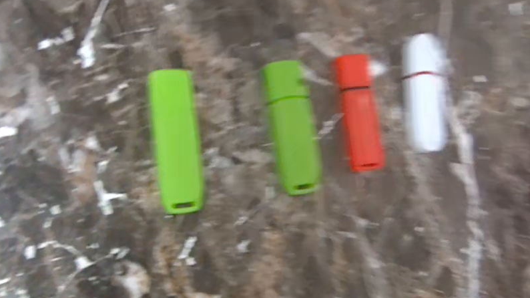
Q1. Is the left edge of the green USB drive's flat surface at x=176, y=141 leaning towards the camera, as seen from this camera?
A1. yes

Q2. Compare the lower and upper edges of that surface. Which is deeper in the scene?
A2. the upper edge

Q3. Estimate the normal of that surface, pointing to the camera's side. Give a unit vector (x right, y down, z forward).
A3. [0.47, -0.18, -0.86]

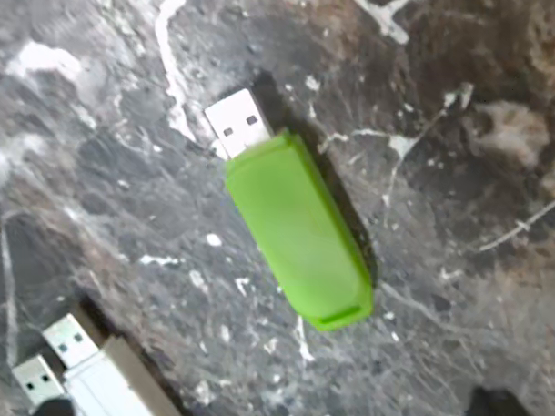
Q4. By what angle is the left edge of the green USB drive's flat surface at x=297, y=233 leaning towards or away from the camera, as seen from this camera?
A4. away from the camera by 10 degrees

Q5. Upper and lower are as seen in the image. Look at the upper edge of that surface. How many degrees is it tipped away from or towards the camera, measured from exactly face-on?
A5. towards the camera by 28 degrees

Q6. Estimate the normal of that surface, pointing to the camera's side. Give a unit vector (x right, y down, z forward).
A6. [-0.19, 0.43, -0.88]

